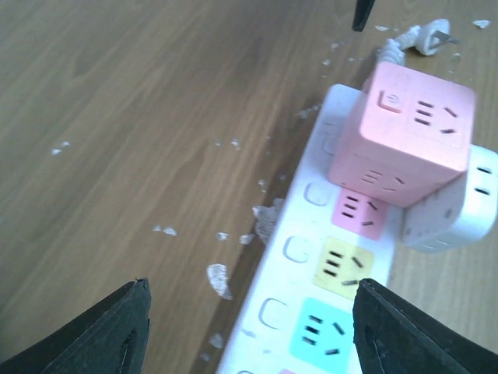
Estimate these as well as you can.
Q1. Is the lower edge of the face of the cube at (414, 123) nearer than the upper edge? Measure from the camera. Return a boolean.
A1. True

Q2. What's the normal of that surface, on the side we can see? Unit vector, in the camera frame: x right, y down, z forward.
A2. x=0.05, y=-0.39, z=-0.92

